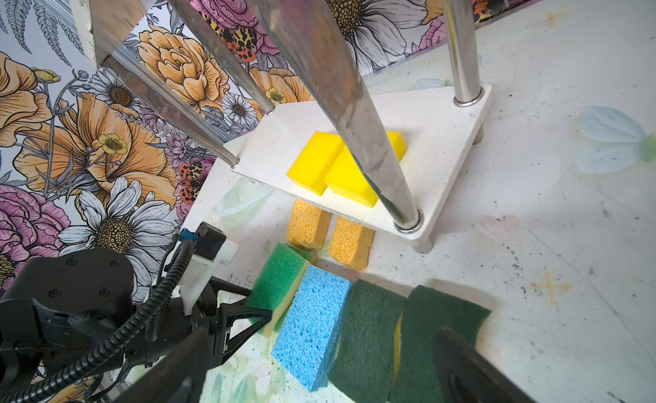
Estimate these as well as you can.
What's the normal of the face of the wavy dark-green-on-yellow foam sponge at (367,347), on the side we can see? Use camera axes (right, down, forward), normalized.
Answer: (-0.50, -0.50, -0.71)
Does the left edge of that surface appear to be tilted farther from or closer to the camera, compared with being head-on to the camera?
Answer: farther
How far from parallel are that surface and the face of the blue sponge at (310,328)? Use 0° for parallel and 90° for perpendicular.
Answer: 2 deg
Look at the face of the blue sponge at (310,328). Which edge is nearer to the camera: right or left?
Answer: right
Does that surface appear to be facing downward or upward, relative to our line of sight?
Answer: up
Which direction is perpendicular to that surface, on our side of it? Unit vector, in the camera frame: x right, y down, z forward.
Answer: (-0.53, -0.51, -0.68)
